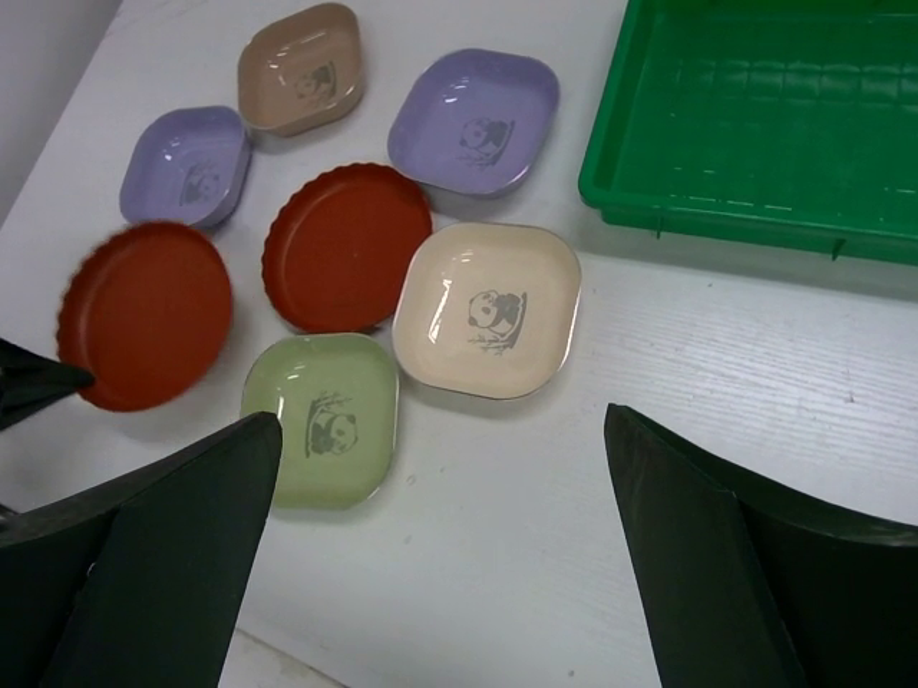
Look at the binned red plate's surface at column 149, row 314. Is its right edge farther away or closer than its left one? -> Closer
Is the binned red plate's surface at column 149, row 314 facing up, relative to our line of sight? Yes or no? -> Yes
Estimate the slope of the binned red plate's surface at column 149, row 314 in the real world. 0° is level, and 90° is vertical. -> 7 degrees
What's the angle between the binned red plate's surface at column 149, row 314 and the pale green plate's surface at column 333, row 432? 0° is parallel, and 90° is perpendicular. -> 8 degrees
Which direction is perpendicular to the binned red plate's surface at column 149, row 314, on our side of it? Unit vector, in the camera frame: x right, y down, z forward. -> [-0.22, -0.19, -0.96]
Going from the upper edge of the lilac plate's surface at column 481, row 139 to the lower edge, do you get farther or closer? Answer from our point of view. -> Closer
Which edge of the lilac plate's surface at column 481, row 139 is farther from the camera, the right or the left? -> Left
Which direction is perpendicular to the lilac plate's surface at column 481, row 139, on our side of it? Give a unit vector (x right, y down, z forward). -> [-0.29, -0.28, -0.92]
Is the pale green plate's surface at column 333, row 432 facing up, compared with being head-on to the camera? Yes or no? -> Yes
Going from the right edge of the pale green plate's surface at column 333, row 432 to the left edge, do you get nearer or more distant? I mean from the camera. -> More distant
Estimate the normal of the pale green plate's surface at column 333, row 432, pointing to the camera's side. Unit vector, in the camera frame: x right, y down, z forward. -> [-0.29, -0.29, -0.91]
